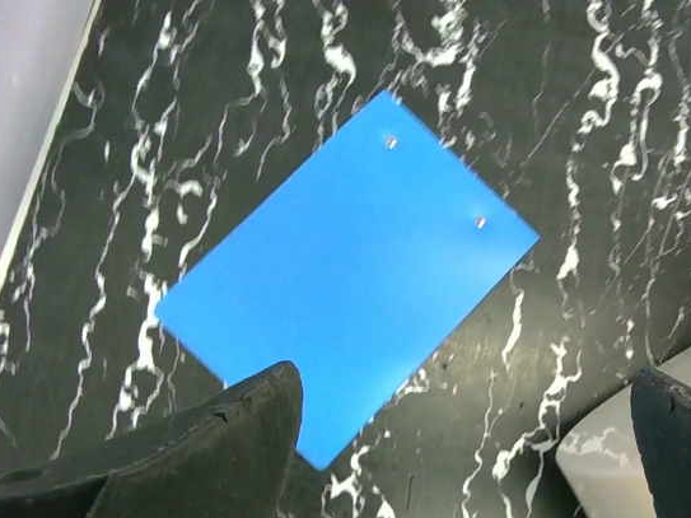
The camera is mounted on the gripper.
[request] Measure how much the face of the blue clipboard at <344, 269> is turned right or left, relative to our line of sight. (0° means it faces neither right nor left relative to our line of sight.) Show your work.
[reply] Normal (right, down, forward): x=-0.03, y=-0.23, z=-0.97
Result: 2 degrees left
